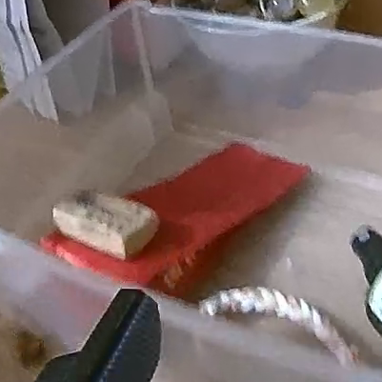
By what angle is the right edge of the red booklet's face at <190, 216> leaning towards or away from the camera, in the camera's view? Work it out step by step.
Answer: Normal (right, down, forward): (-0.04, -0.86, -0.51)
Result: towards by 5 degrees
